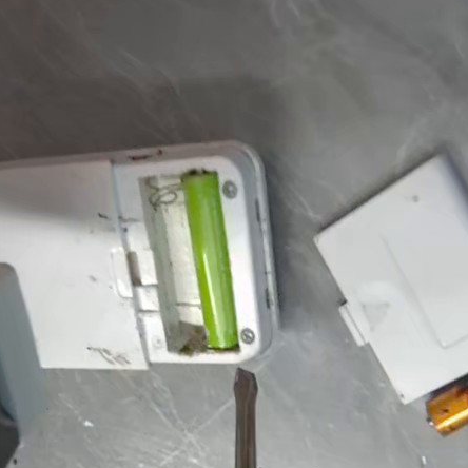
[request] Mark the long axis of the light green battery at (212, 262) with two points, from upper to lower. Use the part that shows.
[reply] (199, 170) and (225, 350)
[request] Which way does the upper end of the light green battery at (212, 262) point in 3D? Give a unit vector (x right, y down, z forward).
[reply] x=-0.14, y=-0.98, z=-0.15
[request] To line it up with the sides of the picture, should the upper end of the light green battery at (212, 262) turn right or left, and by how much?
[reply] Turn it 8° right.
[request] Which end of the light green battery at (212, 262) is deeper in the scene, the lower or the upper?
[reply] Lower.
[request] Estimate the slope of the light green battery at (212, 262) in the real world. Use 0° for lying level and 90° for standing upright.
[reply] 6°.
